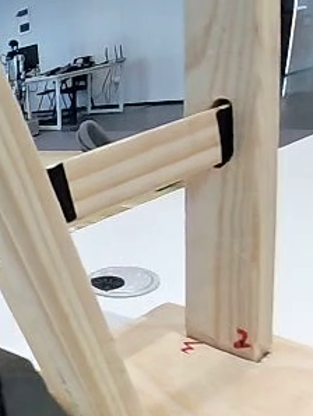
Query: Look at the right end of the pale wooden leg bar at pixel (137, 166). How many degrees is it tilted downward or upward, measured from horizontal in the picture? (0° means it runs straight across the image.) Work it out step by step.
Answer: Ends: right (235, 130); left (55, 197)
Result: 21° upward
